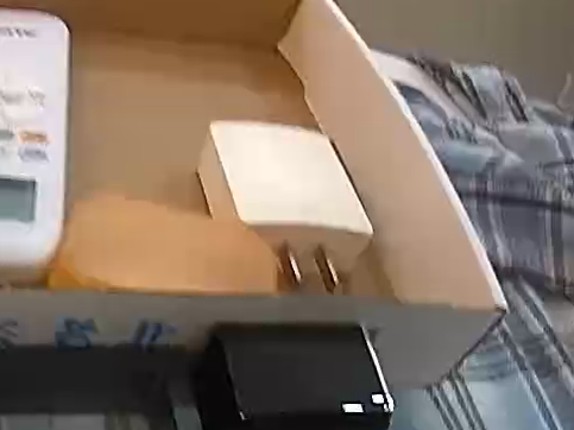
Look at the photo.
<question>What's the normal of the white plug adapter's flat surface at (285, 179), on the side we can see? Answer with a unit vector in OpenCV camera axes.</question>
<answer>x=0.32, y=-0.70, z=-0.64</answer>
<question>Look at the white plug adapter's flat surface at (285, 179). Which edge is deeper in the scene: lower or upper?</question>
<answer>The upper edge</answer>
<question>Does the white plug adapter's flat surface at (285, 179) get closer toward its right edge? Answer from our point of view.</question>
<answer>Nope</answer>
